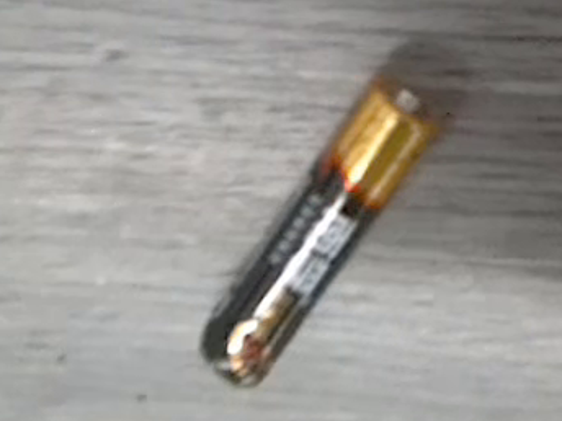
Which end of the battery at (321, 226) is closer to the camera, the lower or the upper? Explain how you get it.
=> Ends: lower (218, 372); upper (416, 90)
Axis, upper to lower (right, down, forward): [-0.53, 0.72, 0.45]
Result: upper
